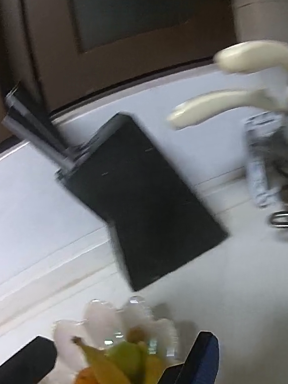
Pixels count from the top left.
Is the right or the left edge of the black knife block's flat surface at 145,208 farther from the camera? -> right
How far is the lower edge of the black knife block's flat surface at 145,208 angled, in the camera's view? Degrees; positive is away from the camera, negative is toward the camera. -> 22
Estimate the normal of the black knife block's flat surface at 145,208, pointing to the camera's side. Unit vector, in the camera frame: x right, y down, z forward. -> (0.29, 0.31, -0.91)
